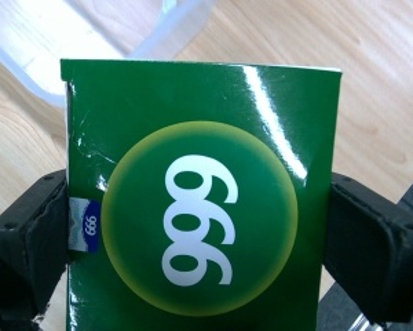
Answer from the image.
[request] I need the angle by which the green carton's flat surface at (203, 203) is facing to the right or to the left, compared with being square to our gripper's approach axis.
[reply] 1 degree left
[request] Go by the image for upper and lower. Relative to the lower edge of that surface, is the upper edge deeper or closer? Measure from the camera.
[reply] closer
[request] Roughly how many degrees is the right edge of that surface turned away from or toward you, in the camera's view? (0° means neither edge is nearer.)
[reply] 6 degrees away
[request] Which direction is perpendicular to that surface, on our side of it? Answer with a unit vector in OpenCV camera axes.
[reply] [0.12, 0.11, -0.99]
